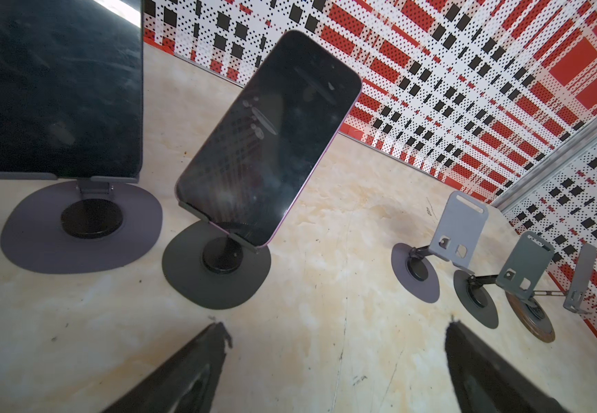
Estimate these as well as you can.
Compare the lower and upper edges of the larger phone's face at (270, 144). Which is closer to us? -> lower
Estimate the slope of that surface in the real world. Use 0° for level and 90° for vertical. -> 44 deg
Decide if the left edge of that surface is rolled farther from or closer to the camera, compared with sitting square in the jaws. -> closer
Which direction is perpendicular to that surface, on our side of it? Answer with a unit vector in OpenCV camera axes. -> x=0.03, y=-0.07, z=-1.00
